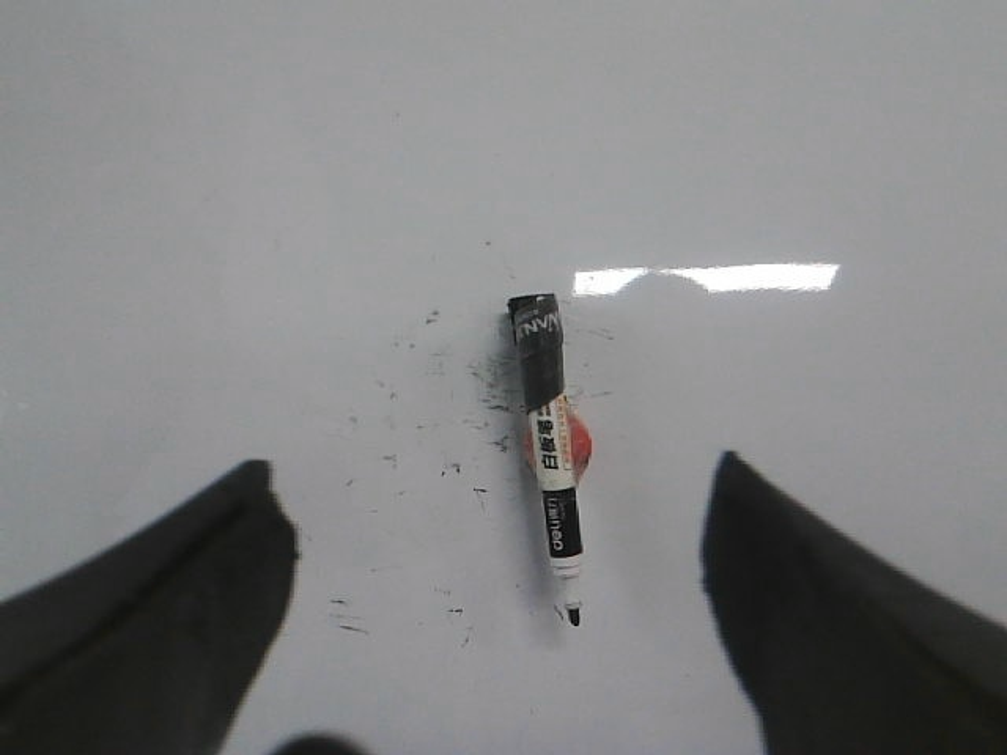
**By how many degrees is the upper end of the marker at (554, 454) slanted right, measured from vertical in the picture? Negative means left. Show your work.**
Ends: upper (533, 294); lower (576, 625)
Result: -7

